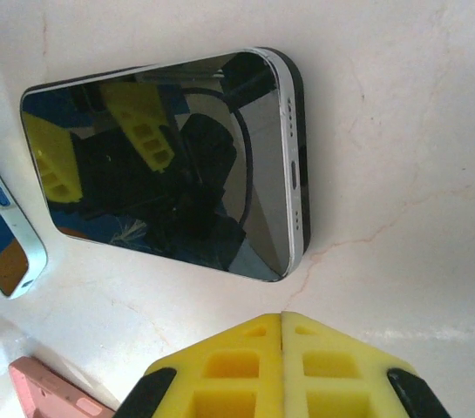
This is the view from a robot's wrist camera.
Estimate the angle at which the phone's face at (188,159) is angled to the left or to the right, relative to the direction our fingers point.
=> 29 degrees to the left
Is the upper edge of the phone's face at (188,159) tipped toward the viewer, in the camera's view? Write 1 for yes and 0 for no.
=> 1
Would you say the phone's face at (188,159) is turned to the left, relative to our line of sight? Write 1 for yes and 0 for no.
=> 1
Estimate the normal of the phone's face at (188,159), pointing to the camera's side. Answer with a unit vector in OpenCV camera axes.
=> x=-0.58, y=0.29, z=-0.76
